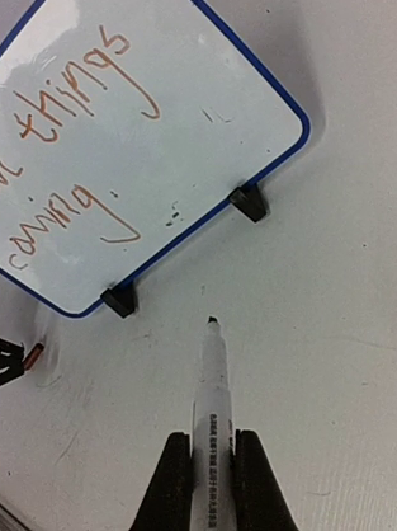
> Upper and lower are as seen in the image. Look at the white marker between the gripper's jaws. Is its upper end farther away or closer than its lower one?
Farther away.
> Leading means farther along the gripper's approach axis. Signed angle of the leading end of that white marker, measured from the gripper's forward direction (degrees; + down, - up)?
9
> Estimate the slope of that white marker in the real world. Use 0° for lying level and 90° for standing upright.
34 deg.
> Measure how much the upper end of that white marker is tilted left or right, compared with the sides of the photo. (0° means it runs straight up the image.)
Right by 1 deg.
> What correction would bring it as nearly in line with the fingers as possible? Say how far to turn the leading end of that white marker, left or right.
Turn it left by 1 deg.
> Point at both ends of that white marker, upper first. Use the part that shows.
(215, 318) and (211, 530)
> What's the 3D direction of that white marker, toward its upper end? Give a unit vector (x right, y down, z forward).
x=0.04, y=-0.38, z=0.92
